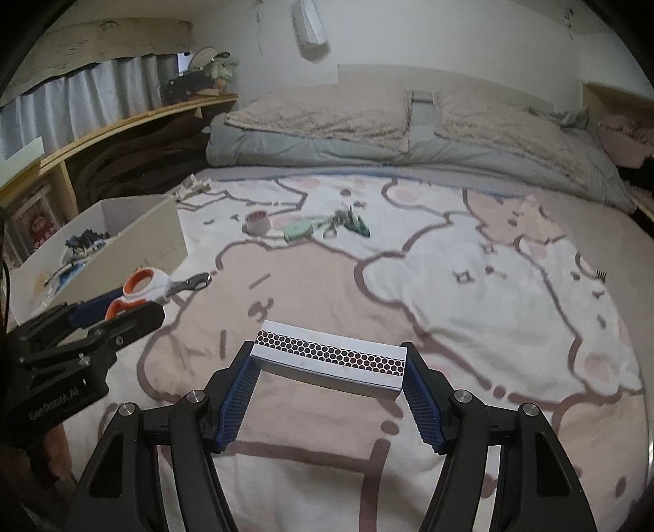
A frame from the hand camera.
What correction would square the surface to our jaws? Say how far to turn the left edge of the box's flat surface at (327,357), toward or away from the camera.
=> Turn it toward the camera by 5 degrees
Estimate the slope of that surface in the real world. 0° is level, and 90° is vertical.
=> 9 degrees
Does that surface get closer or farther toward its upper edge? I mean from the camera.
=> Farther
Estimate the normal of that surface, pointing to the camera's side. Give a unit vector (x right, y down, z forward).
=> (-0.09, -0.71, -0.70)
